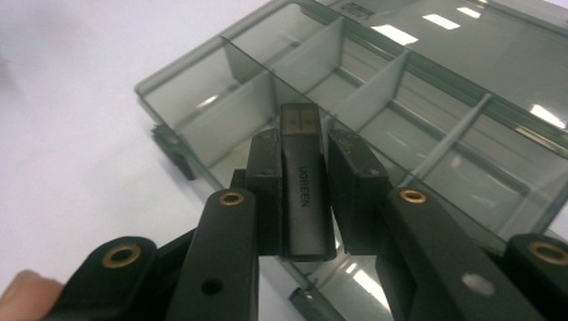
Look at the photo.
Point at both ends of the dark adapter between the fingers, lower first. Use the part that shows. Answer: 308,260 and 300,103
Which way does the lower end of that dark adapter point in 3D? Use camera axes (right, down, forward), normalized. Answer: x=0.00, y=0.79, z=-0.61
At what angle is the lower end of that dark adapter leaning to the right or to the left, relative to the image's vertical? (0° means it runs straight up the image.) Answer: to the right by 3°
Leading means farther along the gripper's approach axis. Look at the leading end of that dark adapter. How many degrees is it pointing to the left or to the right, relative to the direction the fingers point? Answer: 0°
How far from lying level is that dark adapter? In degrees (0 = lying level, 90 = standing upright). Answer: 8°
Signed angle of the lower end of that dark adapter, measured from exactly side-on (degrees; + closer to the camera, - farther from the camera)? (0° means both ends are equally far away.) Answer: 36
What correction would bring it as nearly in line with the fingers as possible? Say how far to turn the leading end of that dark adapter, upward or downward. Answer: turn it downward by 34°
